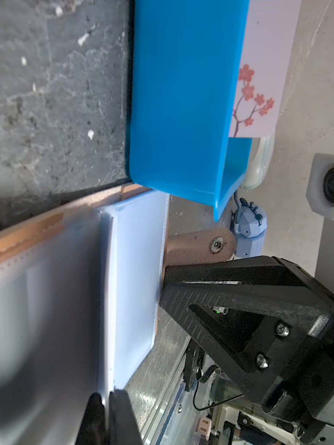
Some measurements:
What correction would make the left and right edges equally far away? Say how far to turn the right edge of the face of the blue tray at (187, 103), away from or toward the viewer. Turn it away from the viewer by 28 degrees.
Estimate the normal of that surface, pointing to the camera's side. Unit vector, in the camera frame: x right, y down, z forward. (-0.52, 0.22, -0.82)
